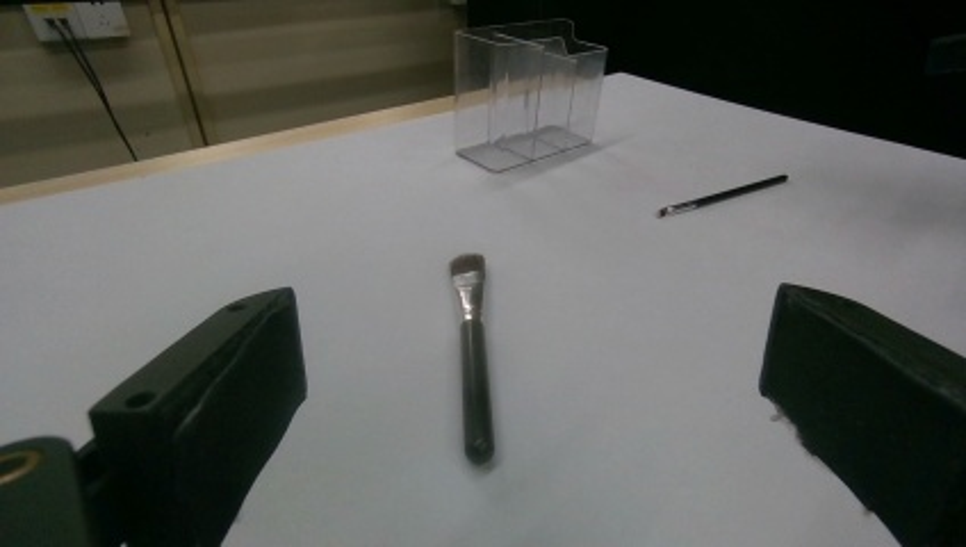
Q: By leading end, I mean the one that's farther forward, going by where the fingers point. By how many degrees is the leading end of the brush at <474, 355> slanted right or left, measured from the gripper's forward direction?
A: 4 deg left
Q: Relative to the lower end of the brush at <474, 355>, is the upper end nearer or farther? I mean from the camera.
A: Farther
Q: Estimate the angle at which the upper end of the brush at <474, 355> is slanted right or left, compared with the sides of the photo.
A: 4 deg left
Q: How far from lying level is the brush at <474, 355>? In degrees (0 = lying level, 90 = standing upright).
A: 2 deg
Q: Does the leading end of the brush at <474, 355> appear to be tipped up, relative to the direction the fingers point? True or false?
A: True
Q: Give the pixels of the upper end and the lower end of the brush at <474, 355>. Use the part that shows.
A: <468, 254> and <481, 463>
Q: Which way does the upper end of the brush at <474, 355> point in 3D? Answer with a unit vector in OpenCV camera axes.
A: [-0.06, -0.56, 0.83]
